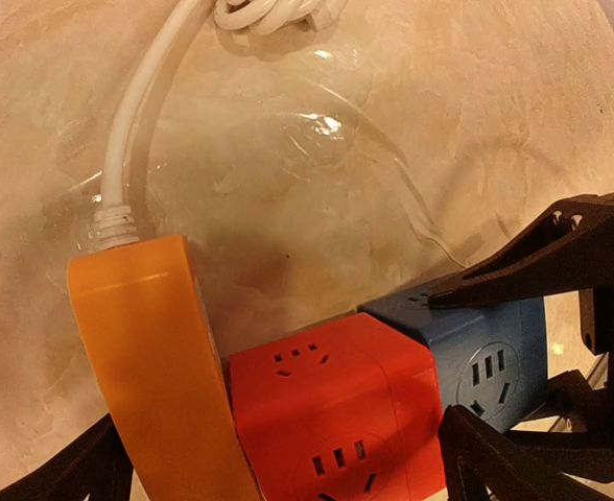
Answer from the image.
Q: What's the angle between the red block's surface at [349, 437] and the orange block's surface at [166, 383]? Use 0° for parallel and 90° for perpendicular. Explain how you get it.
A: Normal (right, down, forward): x=0.23, y=-0.04, z=-0.97
Other normal: x=0.27, y=-0.01, z=-0.96
Result: 3 degrees.
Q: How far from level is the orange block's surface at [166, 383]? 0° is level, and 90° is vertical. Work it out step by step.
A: Normal (right, down, forward): x=0.27, y=-0.01, z=-0.96
Up: x=0.35, y=0.00, z=-0.94
Result: 5 degrees.
